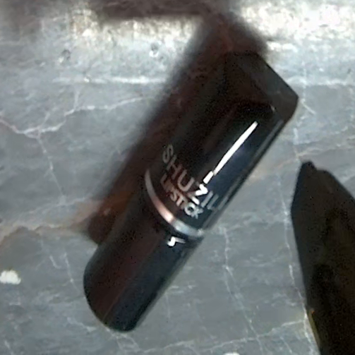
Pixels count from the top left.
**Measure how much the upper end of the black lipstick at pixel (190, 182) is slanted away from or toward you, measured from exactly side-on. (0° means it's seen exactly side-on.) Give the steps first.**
Ends: upper (268, 64); lower (99, 319)
Axis, lower to upper (right, down, forward): x=0.51, y=-0.66, z=-0.55
Result: toward by 35 degrees

